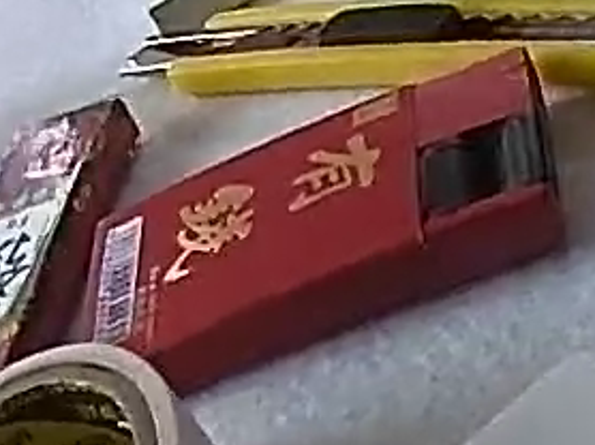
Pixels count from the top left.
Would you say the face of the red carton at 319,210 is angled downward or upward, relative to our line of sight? up
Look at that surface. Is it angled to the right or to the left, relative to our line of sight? left
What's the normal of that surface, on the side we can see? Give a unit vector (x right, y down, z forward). (-0.43, -0.65, -0.63)
